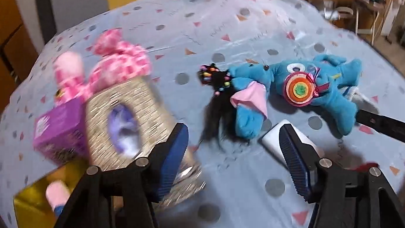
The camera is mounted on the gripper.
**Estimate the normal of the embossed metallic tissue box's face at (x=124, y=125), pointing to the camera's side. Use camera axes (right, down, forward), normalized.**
x=-0.05, y=-0.57, z=-0.82

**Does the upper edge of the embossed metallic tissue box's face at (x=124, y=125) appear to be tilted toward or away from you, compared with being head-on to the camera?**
away

